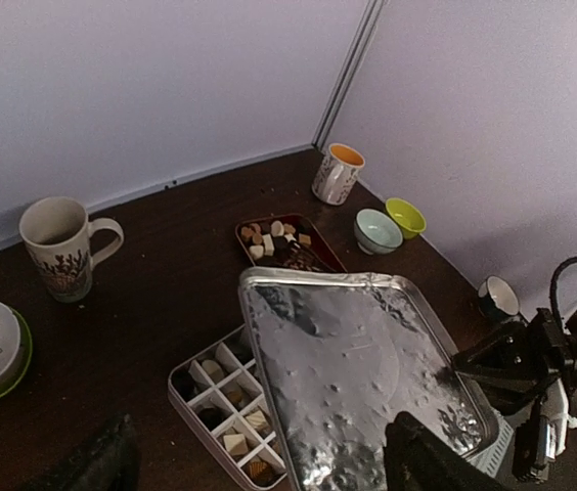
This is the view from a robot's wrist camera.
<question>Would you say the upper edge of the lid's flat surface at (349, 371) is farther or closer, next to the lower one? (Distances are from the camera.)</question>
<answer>farther</answer>
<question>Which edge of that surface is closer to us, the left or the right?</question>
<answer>the left edge</answer>
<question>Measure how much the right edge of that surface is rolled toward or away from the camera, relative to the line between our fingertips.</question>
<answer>away from the camera by 20 degrees</answer>
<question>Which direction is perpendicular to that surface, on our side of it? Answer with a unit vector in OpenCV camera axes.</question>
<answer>x=0.39, y=-0.71, z=-0.59</answer>
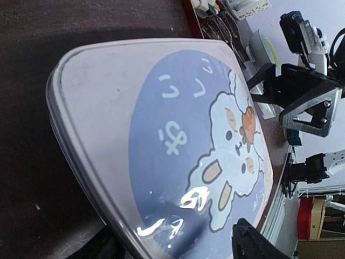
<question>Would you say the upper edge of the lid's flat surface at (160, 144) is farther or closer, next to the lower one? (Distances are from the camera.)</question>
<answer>farther</answer>
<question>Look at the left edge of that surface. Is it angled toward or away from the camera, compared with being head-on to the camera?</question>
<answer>toward the camera</answer>
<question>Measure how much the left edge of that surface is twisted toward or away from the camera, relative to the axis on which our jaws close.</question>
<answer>toward the camera by 42 degrees</answer>
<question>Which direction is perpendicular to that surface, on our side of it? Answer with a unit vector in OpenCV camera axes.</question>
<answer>x=0.65, y=-0.20, z=-0.74</answer>
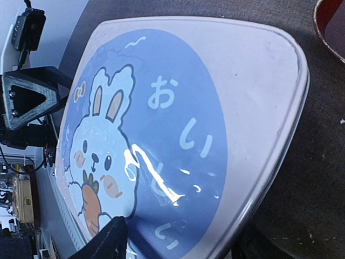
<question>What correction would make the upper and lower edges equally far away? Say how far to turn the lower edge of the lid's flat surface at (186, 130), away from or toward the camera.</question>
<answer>turn it away from the camera by 8 degrees</answer>
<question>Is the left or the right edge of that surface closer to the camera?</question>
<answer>the right edge</answer>
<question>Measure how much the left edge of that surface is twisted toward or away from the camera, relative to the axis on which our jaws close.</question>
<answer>away from the camera by 30 degrees</answer>
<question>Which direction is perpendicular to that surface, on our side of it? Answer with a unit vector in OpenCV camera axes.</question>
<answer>x=-0.52, y=-0.13, z=-0.84</answer>
